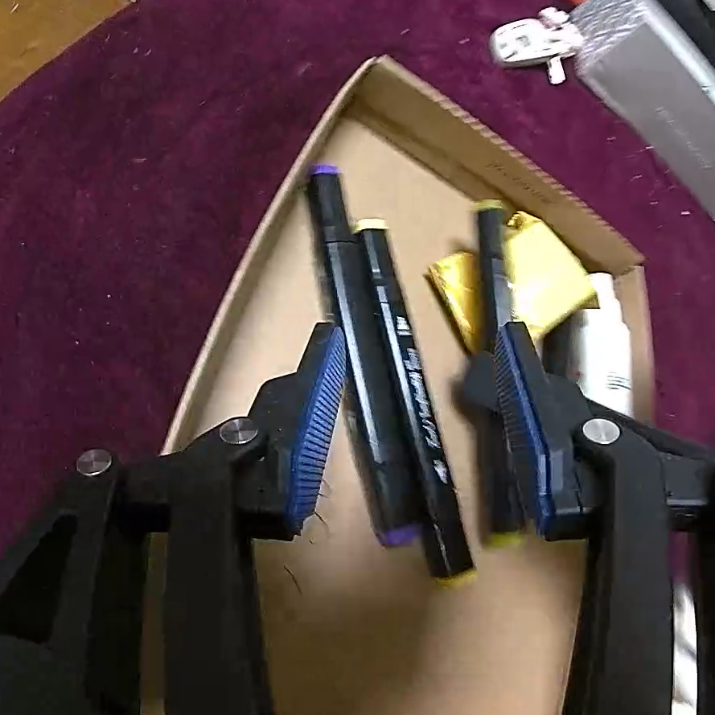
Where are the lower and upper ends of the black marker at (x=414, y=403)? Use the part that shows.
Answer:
(x=462, y=582) and (x=370, y=219)
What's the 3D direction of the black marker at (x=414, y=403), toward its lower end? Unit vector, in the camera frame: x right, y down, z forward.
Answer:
[0.21, 0.97, -0.16]
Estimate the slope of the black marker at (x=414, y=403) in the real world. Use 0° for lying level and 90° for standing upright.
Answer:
1 deg
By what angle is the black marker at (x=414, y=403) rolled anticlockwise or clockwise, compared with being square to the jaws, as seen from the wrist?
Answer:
18 deg anticlockwise
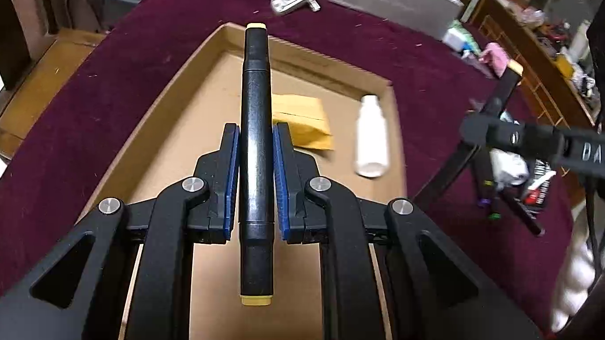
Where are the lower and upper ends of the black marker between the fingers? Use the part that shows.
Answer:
(x=256, y=305) and (x=256, y=23)
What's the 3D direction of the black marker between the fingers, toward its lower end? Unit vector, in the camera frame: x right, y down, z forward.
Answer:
[0.08, 0.95, -0.29]
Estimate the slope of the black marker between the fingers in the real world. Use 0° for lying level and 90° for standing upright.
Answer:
9 deg
